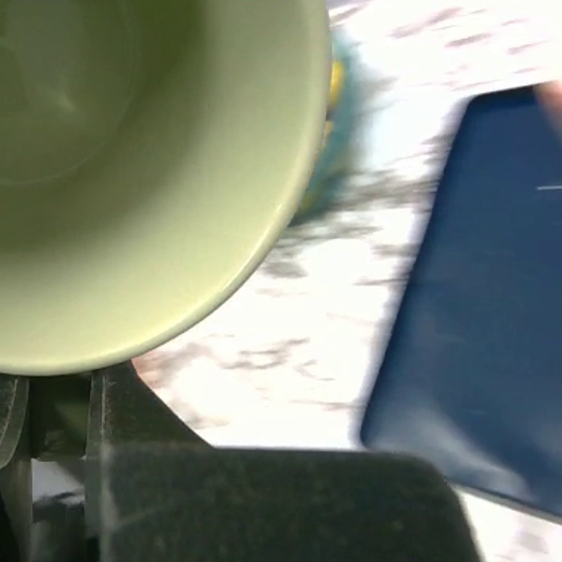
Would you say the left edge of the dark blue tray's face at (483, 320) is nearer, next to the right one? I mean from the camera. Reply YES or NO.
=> NO
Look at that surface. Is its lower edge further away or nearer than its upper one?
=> Nearer
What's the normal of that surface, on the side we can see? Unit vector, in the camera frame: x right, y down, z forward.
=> (-0.57, -0.44, -0.70)
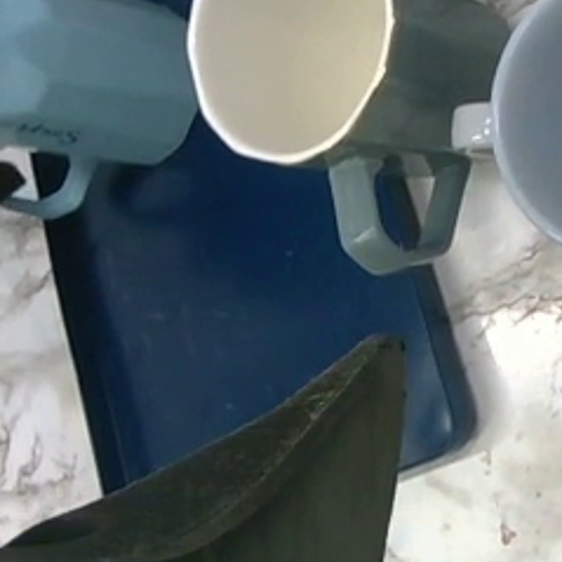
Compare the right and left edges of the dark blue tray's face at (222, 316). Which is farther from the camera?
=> The left edge
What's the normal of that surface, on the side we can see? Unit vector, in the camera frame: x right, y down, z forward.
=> (-0.69, -0.01, -0.73)
